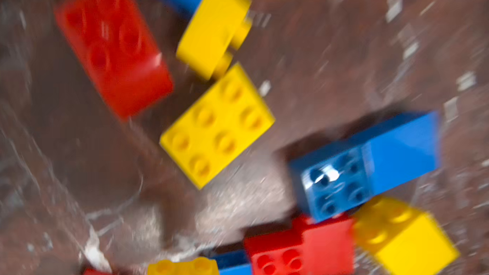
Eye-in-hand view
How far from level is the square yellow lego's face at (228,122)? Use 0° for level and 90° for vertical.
1 degree

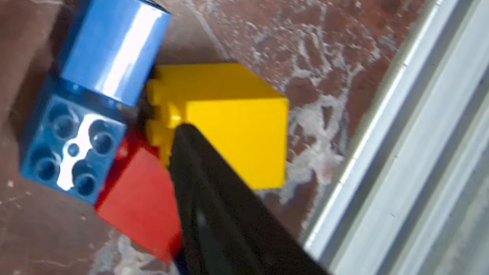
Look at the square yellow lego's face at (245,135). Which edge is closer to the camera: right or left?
left

